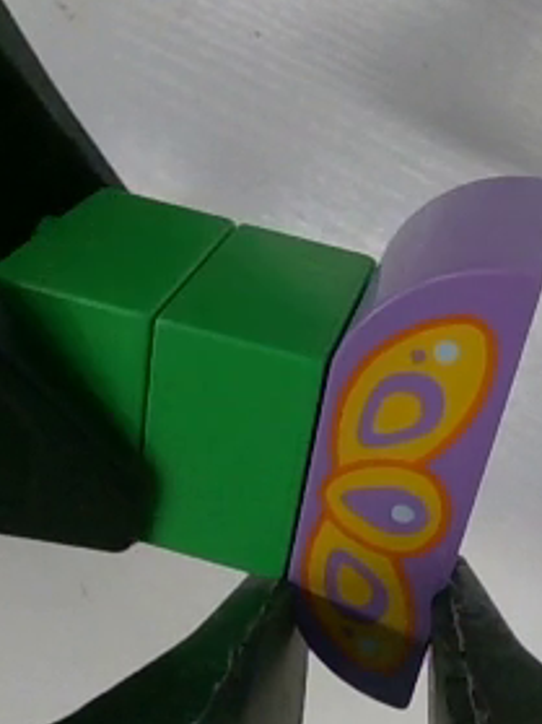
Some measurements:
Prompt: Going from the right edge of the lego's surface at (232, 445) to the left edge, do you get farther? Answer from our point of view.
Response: Yes.

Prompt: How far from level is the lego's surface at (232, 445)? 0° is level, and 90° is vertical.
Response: 20°.

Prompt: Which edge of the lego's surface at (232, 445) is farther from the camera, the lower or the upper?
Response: Lower.

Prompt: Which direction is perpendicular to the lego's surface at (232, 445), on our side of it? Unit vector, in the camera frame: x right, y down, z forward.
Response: [-0.24, 0.43, -0.87]

